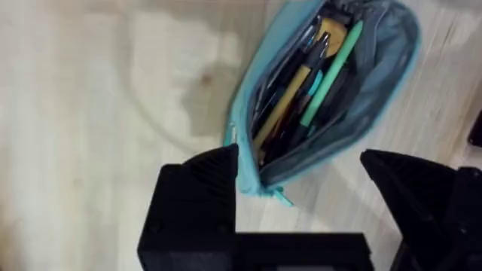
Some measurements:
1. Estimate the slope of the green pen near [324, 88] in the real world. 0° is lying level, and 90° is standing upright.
2 degrees
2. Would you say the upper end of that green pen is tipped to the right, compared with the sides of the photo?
yes
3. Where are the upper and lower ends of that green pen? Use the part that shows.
[361, 20] and [291, 146]
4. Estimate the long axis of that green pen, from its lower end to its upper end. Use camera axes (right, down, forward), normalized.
x=0.44, y=-0.87, z=-0.22
